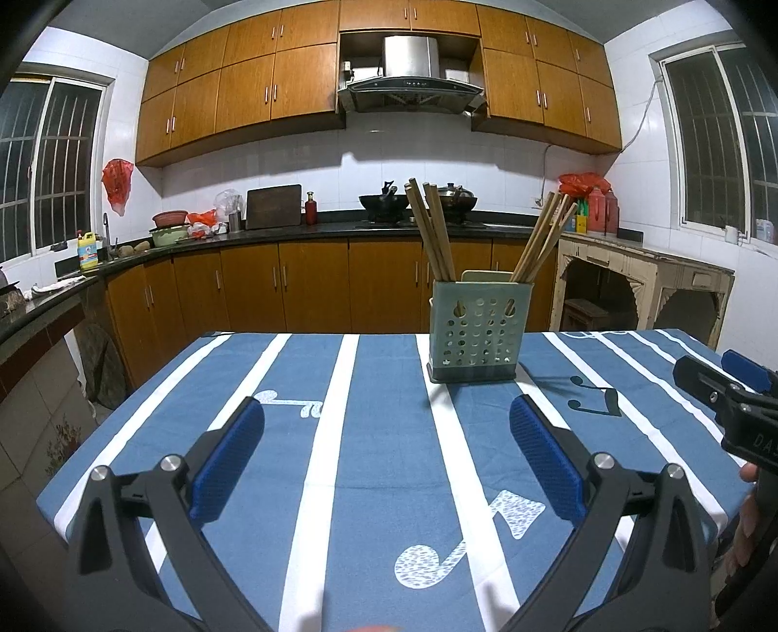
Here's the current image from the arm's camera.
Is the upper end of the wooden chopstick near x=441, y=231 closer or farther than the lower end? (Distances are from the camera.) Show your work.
Ends: upper x=428, y=182; lower x=452, y=281
Axis, lower to upper (right, down, forward): x=-0.29, y=-0.74, z=-0.61
Result: Closer
